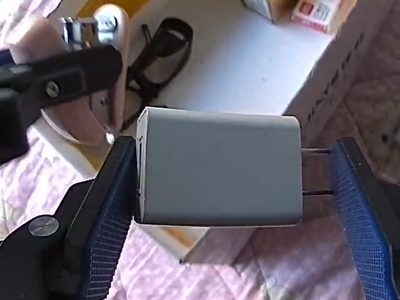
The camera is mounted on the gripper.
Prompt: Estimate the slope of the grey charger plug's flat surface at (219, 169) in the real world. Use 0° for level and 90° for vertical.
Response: 28°

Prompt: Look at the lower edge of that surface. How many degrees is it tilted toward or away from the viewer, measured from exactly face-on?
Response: 5° toward the viewer

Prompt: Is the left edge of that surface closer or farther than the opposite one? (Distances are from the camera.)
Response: closer

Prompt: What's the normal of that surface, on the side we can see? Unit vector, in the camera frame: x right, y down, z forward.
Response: x=0.18, y=-0.13, z=-0.98

